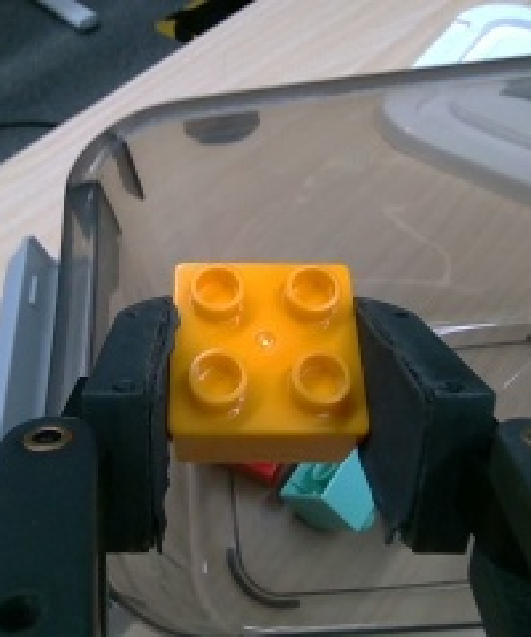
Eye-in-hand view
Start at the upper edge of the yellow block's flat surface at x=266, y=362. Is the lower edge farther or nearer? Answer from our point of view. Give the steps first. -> Normal (right, down, forward): x=0.08, y=-0.57, z=-0.82
Result: nearer
